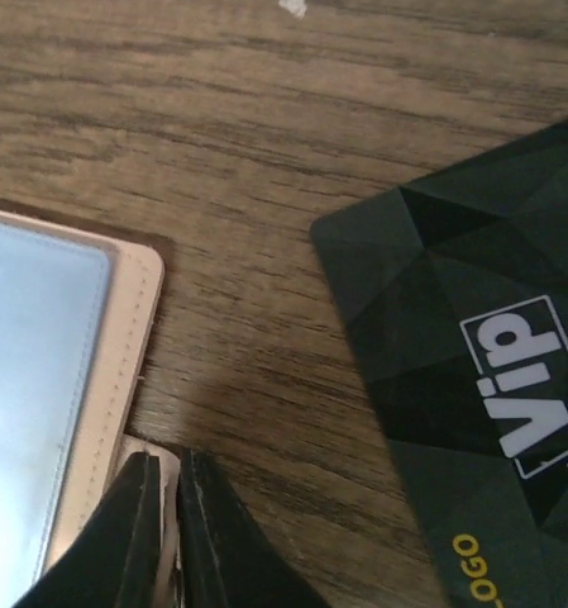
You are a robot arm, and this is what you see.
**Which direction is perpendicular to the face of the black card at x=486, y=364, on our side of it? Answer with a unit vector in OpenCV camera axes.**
[-0.04, 0.00, -1.00]

